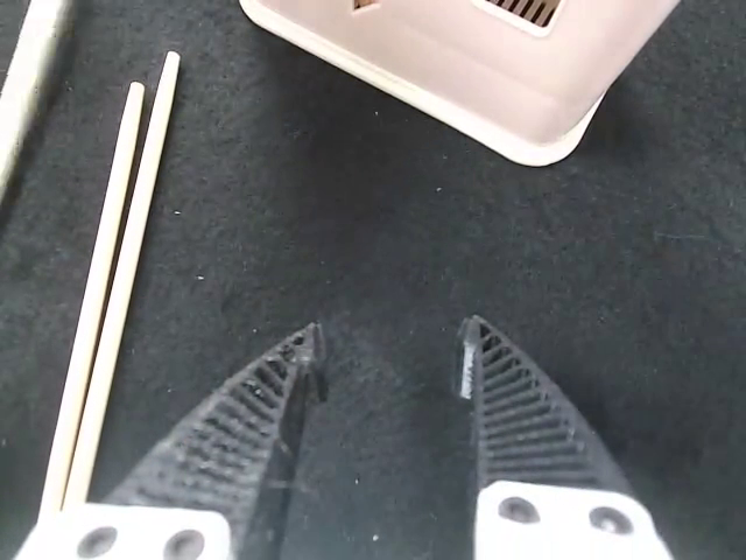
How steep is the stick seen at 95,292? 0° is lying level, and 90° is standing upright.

1 degree

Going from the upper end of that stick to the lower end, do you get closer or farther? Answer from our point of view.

closer

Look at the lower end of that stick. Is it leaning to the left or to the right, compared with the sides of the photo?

left

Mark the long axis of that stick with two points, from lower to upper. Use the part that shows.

48,520 and 139,83

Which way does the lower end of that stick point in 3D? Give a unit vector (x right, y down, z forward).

(-0.06, 0.96, -0.26)

